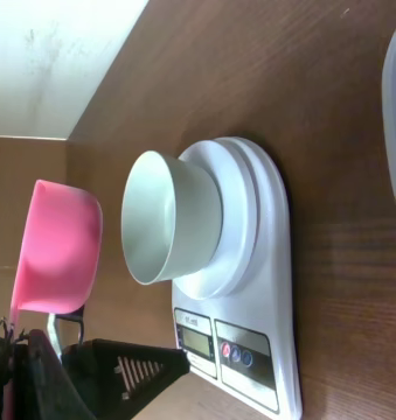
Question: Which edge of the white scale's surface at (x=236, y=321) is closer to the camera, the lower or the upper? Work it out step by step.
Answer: Normal (right, down, forward): [-0.86, 0.08, -0.50]
Result: Upper.

